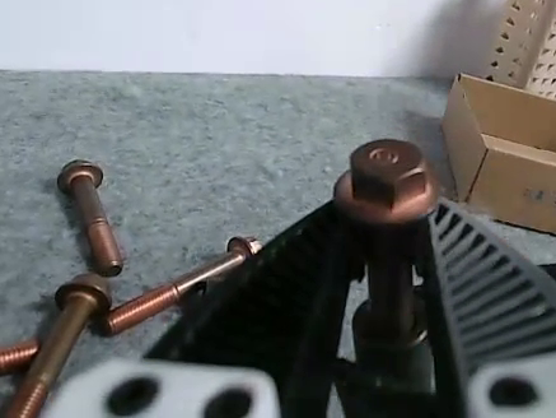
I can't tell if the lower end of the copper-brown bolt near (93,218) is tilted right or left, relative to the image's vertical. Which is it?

right

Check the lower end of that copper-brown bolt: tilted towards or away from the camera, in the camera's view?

towards

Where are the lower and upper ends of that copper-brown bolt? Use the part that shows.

(113,276) and (74,160)

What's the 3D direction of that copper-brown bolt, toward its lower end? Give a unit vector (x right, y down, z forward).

(0.42, 0.61, -0.67)

